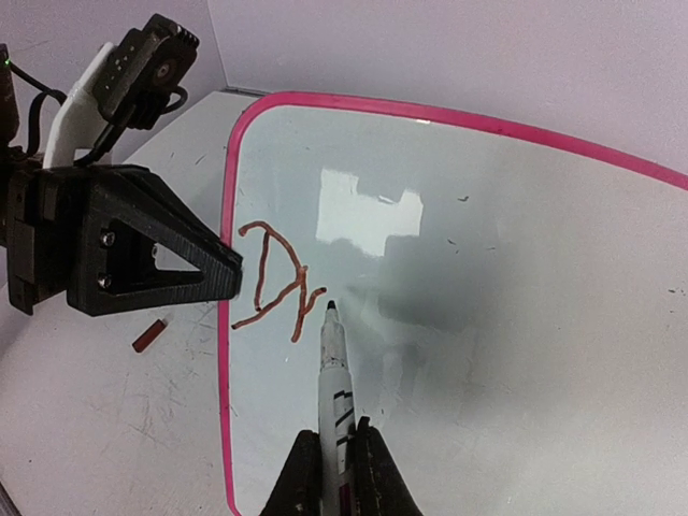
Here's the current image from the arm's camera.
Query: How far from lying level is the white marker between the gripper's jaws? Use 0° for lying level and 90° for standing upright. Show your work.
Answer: Ends: lower [338, 515]; upper [333, 301]
Axis, upper to lower (right, down, forward): x=0.04, y=0.48, z=-0.88
Up: x=-0.05, y=-0.60, z=-0.80
Result: 25°
